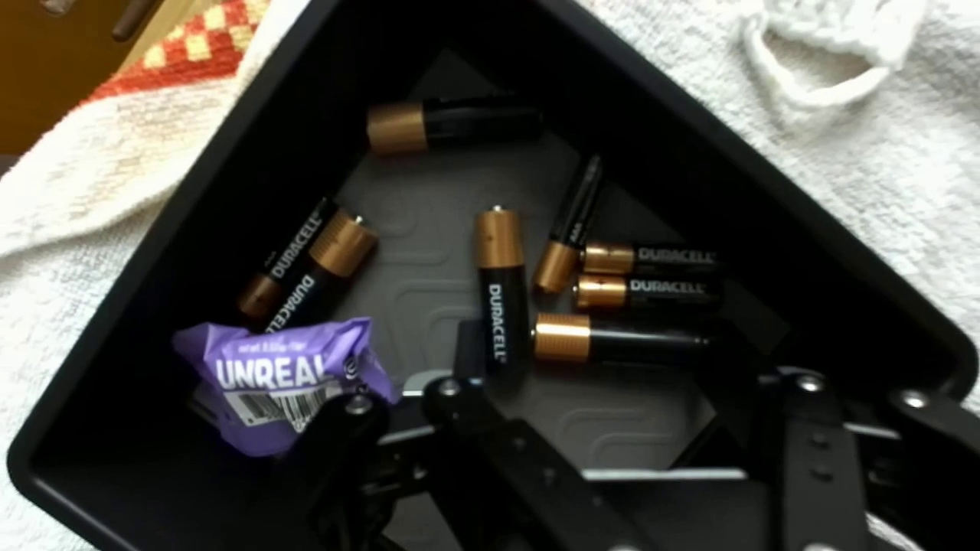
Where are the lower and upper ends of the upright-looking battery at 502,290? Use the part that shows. 507,376 and 496,206
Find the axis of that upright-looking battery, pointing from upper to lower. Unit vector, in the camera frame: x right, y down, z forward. [0.07, 0.99, 0.10]
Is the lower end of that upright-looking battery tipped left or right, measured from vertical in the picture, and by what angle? right by 4°
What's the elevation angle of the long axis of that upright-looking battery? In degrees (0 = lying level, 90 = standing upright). 3°
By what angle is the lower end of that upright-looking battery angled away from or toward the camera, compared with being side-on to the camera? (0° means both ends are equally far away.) away by 7°
